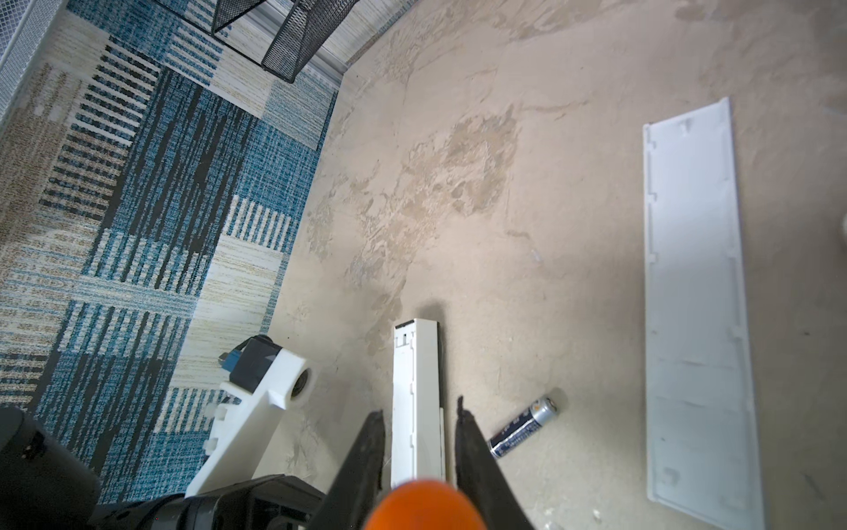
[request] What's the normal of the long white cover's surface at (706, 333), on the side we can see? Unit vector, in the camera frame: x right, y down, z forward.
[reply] (-0.75, -0.28, -0.60)
